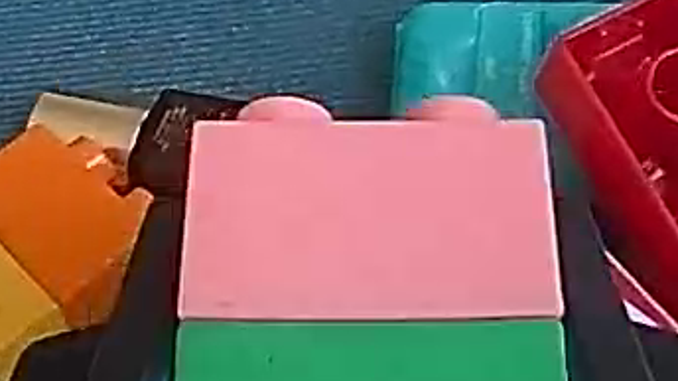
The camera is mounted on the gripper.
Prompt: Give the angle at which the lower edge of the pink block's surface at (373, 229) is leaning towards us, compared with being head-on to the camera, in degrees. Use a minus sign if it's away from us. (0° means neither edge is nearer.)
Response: 29

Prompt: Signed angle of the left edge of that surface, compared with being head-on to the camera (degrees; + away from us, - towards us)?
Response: 1

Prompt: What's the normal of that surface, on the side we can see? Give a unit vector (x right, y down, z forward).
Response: x=-0.04, y=-0.52, z=-0.85

